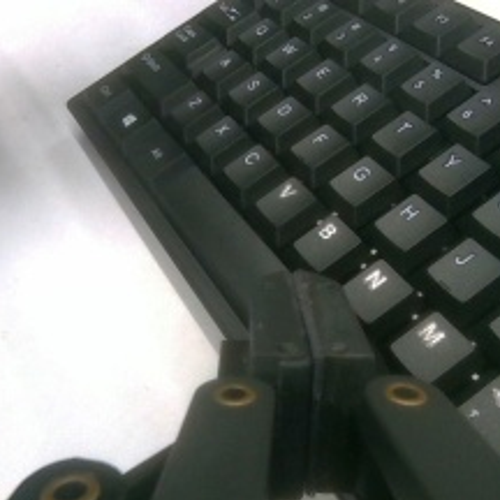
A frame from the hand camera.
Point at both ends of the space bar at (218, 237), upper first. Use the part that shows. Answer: (169, 167) and (266, 306)
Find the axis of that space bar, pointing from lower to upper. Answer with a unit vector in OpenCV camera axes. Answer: x=-0.48, y=-0.65, z=0.59
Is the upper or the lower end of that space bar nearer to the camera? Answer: Lower.
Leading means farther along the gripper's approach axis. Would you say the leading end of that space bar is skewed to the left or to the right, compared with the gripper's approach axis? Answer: Left.
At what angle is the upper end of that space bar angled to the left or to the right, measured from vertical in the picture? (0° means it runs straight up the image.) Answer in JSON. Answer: {"direction": "left", "degrees": 35}
